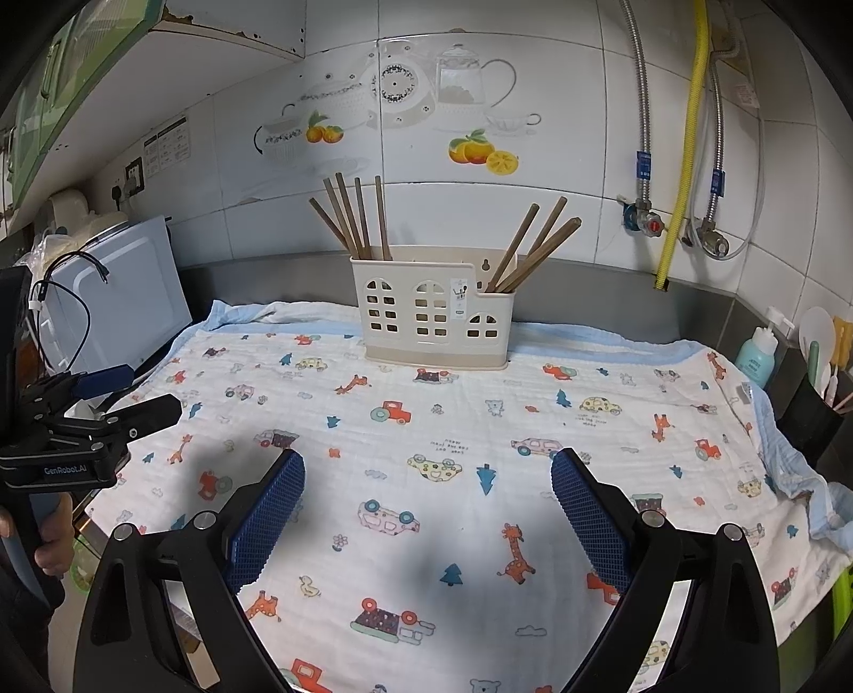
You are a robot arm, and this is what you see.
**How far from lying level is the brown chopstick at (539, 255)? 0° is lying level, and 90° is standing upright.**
51°

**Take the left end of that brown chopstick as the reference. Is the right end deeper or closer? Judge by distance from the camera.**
closer

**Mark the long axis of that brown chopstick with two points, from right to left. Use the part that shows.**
(578, 217) and (499, 294)

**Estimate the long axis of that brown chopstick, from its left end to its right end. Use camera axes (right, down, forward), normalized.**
x=0.38, y=-0.41, z=-0.83

